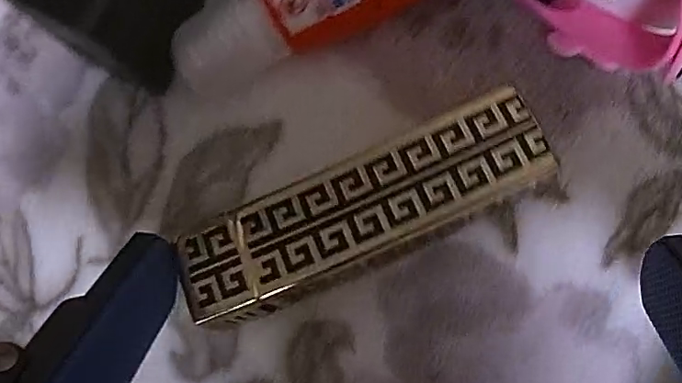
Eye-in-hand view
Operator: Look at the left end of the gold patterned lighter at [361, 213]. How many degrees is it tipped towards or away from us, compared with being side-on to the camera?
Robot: 6° away from us
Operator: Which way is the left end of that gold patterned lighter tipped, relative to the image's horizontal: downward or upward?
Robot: Downward
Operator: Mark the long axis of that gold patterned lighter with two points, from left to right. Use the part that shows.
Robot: [180, 291] and [539, 126]
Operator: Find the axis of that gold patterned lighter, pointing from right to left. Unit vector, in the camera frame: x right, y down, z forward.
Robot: [-0.90, 0.42, 0.11]
